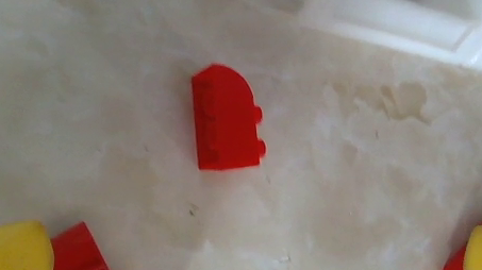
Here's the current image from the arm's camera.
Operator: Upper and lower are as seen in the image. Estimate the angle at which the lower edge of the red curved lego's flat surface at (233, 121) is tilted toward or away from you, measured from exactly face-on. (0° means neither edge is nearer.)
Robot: Toward by 4 degrees
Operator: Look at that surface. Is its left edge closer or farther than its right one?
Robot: Closer
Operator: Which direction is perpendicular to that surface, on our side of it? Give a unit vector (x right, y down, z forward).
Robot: (0.29, -0.04, -0.95)
